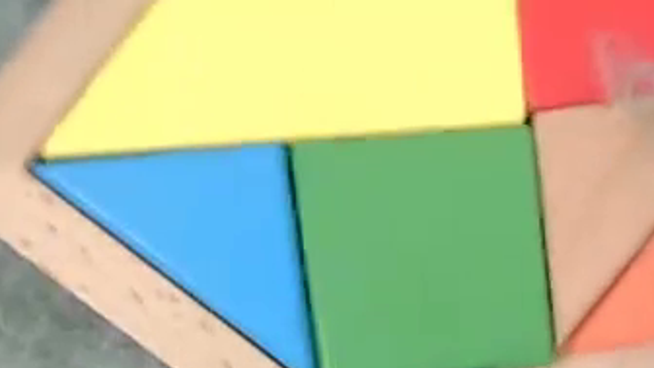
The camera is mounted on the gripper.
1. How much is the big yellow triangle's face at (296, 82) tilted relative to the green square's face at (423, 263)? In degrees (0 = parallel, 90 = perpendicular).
2 deg.
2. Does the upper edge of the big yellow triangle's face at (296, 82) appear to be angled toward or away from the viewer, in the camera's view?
Away.
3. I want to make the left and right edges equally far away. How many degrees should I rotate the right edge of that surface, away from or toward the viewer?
Turn it away from the viewer by 2 deg.
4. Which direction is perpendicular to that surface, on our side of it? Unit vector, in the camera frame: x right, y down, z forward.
x=-0.01, y=-0.21, z=-0.98
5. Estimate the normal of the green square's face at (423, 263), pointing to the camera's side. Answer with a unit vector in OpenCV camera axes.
x=0.01, y=-0.19, z=-0.98
